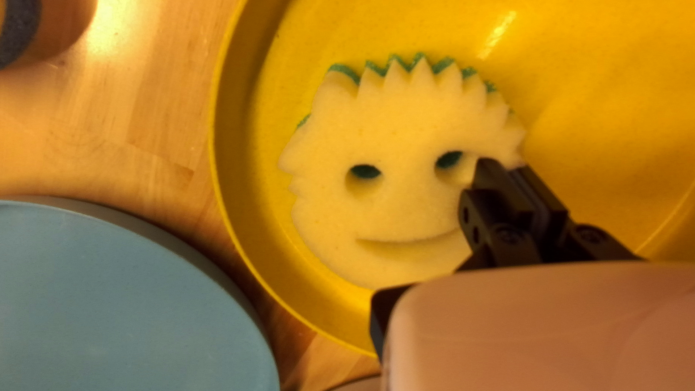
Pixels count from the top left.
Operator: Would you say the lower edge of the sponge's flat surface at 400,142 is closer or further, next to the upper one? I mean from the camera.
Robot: further
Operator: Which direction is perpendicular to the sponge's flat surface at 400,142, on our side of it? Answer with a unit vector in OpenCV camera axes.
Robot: x=-0.07, y=0.45, z=-0.89
